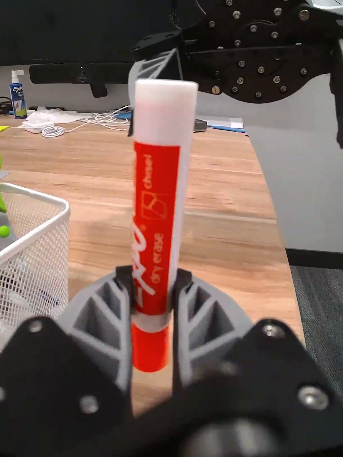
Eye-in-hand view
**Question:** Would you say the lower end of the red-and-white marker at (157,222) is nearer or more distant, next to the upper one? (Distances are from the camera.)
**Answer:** More distant.

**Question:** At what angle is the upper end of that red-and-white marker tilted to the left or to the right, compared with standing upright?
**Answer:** Right by 2°.

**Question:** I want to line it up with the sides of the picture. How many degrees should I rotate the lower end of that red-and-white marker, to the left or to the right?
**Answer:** Turn it right by 4°.

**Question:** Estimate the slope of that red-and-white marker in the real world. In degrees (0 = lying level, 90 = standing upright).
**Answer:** 84°.

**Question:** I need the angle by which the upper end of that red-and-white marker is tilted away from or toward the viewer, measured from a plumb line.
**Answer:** Away by 6°.

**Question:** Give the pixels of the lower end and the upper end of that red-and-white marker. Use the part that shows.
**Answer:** (147,371) and (167,79)

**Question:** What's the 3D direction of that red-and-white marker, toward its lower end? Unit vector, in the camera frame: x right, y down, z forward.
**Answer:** (-0.08, 0.88, 0.47)

